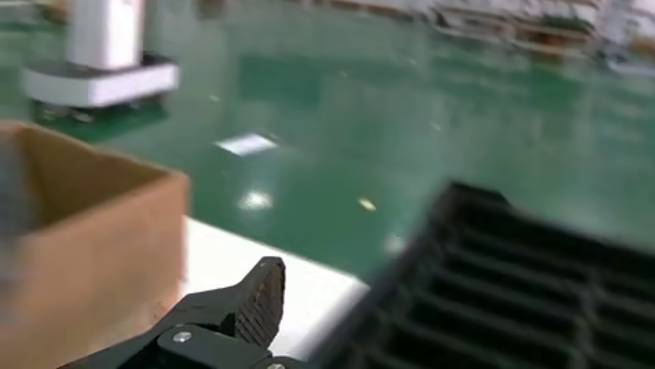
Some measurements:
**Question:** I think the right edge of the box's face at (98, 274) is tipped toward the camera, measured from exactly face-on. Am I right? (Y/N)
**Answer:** N

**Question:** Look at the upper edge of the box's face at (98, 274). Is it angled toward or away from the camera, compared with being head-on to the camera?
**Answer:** toward the camera

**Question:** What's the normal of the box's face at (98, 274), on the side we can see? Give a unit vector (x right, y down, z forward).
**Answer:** [0.85, 0.28, -0.45]

